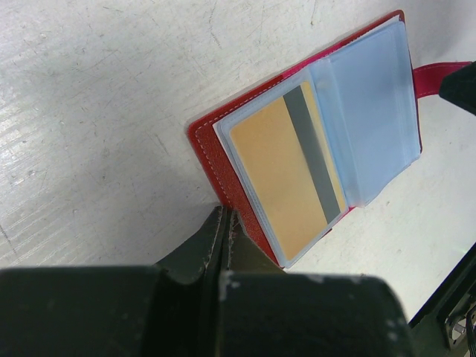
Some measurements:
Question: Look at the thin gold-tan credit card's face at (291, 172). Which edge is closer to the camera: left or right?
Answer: Left

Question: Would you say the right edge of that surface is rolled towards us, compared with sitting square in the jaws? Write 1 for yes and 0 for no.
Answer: 0

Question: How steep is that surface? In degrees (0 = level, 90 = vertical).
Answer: 2 deg

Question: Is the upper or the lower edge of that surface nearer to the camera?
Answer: Upper

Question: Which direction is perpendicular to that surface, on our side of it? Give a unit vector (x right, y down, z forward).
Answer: (0.49, 0.18, -0.85)

